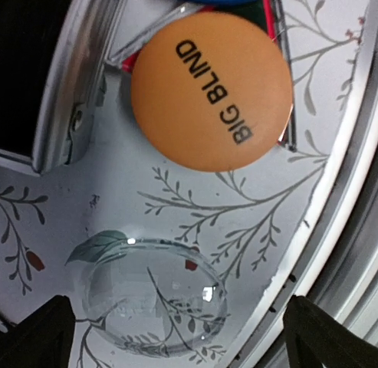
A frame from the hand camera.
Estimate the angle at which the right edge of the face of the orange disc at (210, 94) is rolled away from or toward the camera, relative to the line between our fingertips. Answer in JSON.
{"direction": "toward", "degrees": 2}
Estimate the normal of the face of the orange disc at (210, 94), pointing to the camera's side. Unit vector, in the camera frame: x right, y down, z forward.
(-0.01, 0.25, -0.97)
